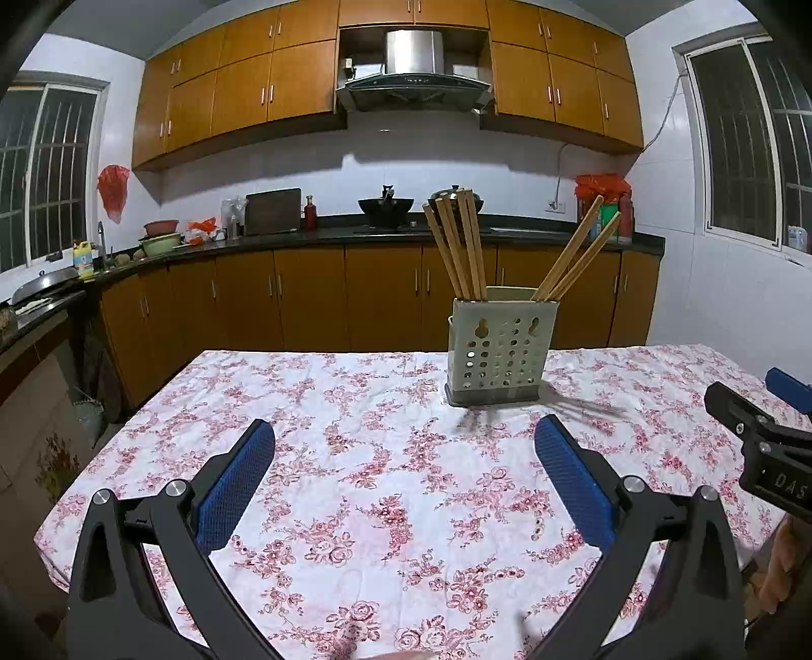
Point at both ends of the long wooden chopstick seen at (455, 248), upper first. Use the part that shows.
(441, 197) and (467, 300)
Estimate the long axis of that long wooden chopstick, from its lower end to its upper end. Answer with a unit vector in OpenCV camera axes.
[-0.30, -0.70, -0.64]
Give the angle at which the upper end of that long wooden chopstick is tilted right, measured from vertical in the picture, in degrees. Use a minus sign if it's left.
-15
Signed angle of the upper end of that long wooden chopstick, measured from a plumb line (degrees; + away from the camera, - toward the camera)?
-25
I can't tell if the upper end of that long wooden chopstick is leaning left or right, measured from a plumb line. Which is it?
left
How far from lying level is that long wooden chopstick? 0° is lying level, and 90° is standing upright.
62°
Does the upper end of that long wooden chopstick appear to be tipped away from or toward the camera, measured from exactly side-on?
toward
